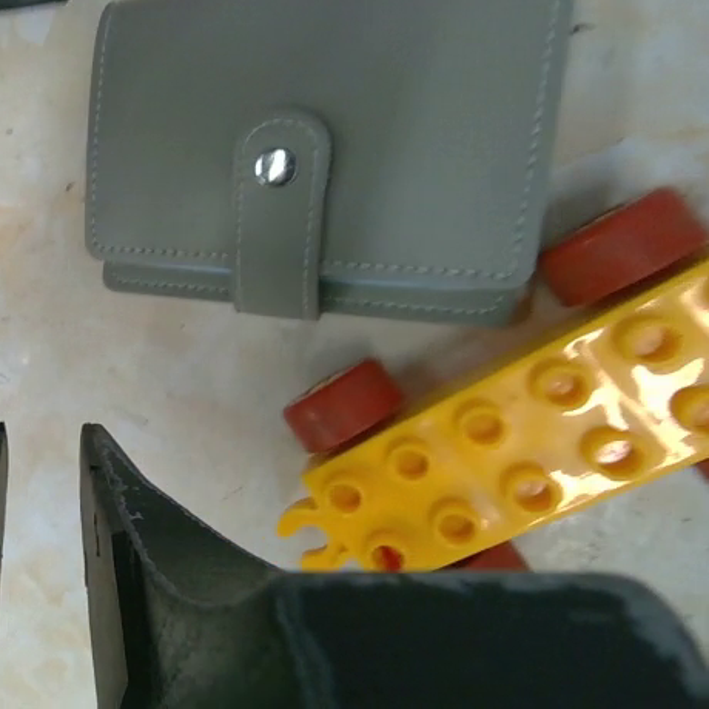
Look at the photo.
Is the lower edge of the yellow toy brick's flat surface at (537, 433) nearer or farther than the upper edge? Farther.
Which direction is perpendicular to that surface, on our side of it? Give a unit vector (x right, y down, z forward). [-0.08, 0.07, -0.99]
